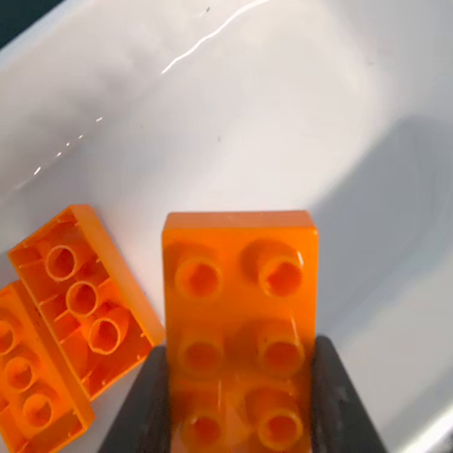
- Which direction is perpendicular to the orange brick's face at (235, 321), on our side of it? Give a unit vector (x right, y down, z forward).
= [-0.05, 0.30, -0.95]
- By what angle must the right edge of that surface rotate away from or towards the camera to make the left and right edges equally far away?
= Turn it away from the camera by 2°
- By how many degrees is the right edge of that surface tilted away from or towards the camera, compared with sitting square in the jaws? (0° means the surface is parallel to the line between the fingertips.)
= Towards by 3°
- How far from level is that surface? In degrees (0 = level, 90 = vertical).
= 11°
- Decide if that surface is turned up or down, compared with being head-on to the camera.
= Down
